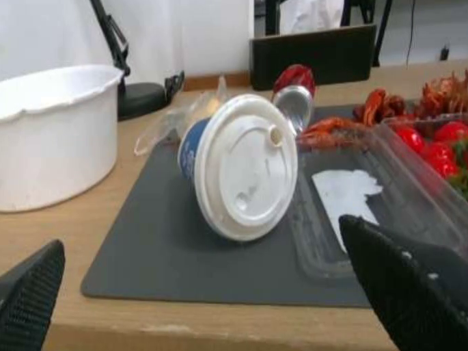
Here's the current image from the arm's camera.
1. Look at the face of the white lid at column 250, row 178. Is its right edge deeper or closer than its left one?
deeper
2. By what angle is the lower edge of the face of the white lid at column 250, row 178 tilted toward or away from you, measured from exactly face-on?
away by 7 deg
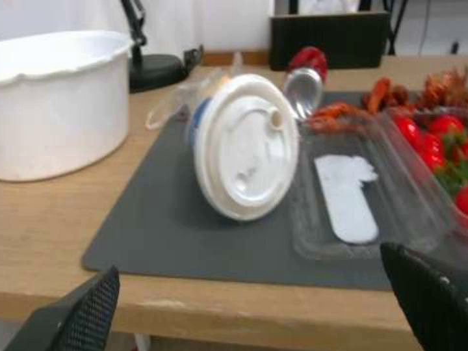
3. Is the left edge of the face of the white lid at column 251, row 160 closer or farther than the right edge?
closer
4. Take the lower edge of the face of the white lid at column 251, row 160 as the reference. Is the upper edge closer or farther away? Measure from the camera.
closer
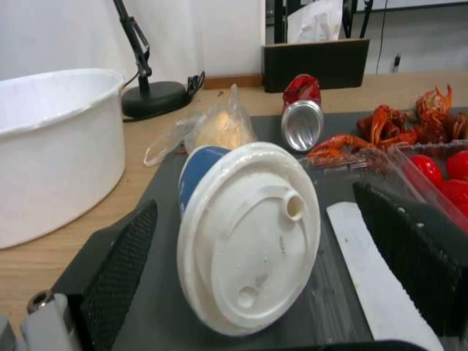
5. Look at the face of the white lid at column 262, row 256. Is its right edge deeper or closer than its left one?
deeper
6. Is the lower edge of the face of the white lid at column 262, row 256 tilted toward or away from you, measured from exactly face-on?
away
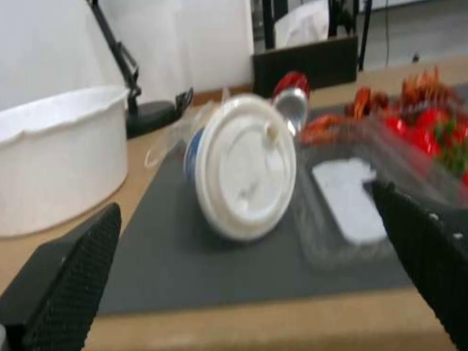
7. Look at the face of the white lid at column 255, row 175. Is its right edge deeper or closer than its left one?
deeper
